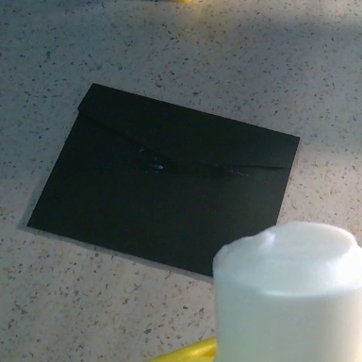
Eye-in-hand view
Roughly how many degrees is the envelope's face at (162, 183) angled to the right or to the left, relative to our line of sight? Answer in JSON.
{"direction": "left", "degrees": 15}
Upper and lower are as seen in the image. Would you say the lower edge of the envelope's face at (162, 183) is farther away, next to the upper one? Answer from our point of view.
No.
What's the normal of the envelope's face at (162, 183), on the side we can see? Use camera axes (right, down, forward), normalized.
(-0.20, -0.34, -0.92)
